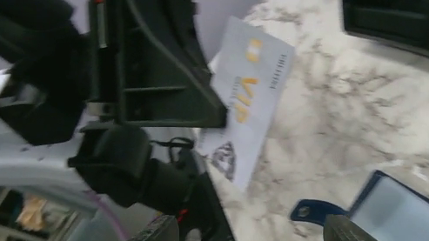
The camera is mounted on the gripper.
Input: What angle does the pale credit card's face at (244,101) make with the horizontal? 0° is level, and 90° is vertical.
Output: 30 degrees
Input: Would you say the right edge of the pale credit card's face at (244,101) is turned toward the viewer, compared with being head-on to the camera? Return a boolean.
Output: true
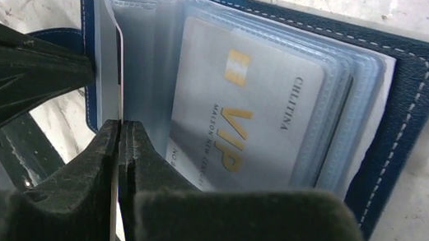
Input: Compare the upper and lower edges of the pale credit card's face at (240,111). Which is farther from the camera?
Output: lower
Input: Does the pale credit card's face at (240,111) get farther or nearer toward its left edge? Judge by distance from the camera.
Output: farther
